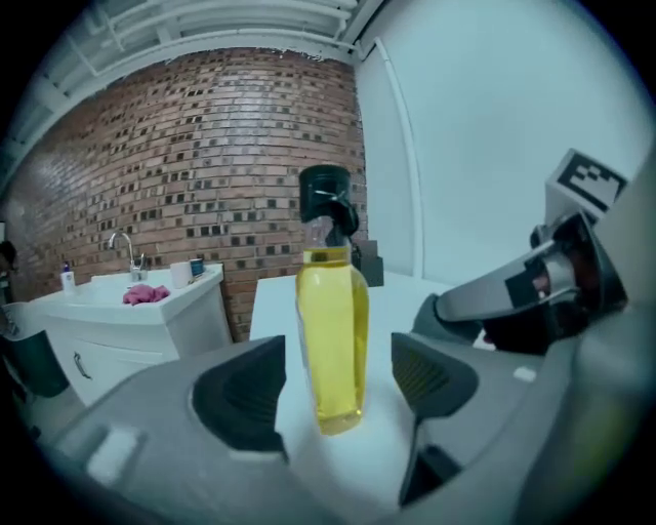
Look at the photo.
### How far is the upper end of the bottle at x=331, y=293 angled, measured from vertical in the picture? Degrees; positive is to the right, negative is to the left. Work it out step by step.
Ends: upper x=327, y=165; lower x=337, y=434
Result: -2

